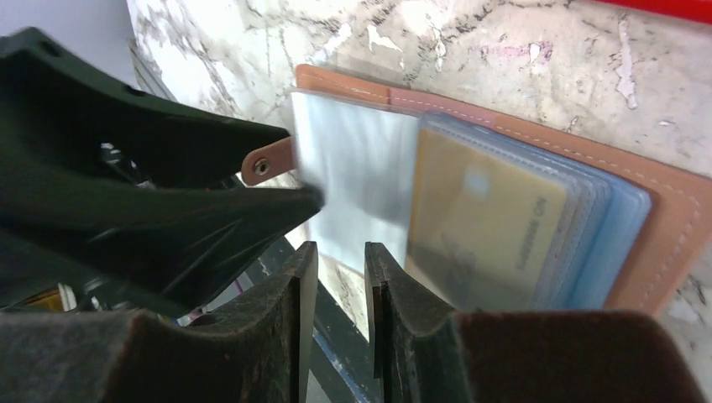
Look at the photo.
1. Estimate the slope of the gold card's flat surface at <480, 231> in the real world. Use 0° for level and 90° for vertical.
3°.
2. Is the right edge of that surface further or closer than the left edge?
Closer.
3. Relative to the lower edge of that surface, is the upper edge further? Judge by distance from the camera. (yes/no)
No.
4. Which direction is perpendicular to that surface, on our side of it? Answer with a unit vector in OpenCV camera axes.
x=-0.82, y=0.28, z=-0.51
